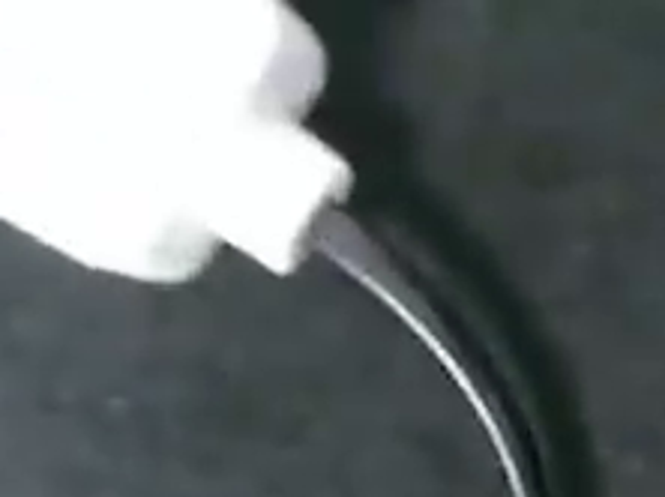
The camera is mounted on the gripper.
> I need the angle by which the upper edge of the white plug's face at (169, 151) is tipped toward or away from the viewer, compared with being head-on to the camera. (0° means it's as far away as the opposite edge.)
Toward by 7 degrees
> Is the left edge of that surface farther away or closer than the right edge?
Farther away
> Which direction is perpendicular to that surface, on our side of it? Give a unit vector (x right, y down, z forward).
[-0.33, 0.16, -0.93]
